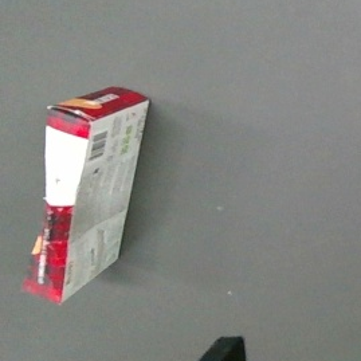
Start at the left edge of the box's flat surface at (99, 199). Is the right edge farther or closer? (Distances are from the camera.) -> farther
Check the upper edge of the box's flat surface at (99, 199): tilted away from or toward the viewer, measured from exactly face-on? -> toward the viewer
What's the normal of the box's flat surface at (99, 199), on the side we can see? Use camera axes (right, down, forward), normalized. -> [0.86, 0.36, -0.36]
